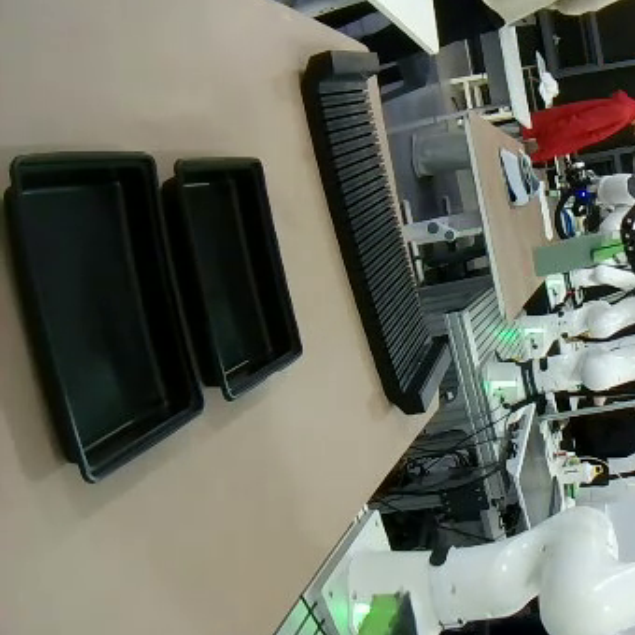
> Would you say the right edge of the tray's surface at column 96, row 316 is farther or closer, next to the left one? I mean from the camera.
Farther.
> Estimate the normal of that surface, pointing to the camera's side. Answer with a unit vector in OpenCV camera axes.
x=0.88, y=-0.17, z=-0.45
